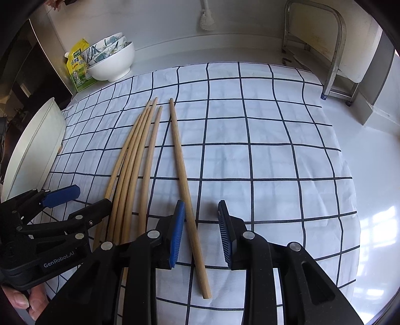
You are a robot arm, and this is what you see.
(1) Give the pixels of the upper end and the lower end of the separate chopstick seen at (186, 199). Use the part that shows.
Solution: (171, 98) and (207, 299)
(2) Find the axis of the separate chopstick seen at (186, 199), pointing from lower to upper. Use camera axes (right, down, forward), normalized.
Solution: [-0.20, -0.84, 0.51]
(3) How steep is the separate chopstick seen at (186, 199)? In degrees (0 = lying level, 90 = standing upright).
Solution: 0 degrees
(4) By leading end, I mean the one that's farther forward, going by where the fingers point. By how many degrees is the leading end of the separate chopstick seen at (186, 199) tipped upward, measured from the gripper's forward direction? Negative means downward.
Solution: 47
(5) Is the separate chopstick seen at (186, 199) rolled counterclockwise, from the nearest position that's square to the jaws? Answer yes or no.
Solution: Yes
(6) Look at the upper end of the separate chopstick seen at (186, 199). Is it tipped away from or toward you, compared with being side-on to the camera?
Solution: Away from me
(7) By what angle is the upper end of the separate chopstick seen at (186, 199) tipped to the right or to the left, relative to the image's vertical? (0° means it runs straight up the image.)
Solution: 10 degrees to the left
